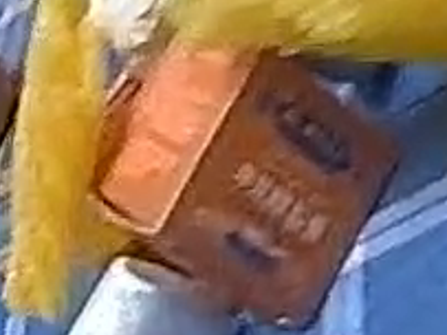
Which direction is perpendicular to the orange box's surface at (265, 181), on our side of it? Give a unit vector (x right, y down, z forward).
(0.42, 0.18, -0.89)

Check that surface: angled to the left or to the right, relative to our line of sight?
right

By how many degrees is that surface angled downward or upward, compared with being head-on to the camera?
12 degrees down

